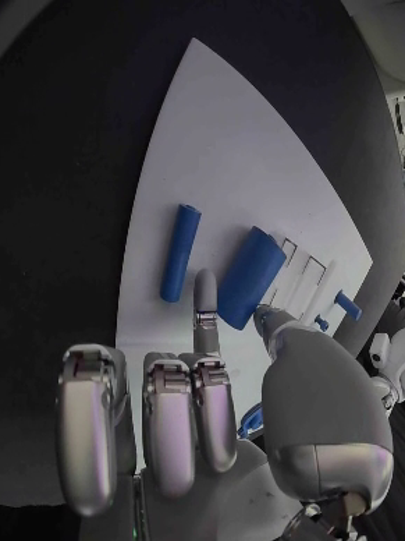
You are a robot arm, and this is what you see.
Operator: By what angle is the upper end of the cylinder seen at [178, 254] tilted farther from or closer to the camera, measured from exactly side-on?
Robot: closer to the camera by 18 degrees
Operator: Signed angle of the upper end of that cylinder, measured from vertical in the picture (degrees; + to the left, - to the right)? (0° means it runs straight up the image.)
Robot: -12
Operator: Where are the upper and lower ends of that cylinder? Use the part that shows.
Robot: [190, 205] and [169, 302]
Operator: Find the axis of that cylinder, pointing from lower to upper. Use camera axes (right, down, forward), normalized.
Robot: (0.29, -0.90, -0.32)
